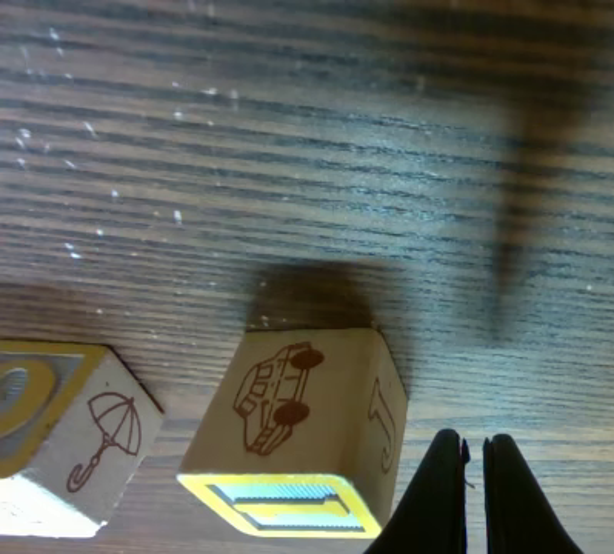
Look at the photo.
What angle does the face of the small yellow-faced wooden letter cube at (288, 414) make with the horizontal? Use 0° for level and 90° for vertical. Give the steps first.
Normal (right, down, forward): (-0.36, -0.65, -0.67)
Up: (-0.28, 0.70, -0.66)
Result: 85 deg.
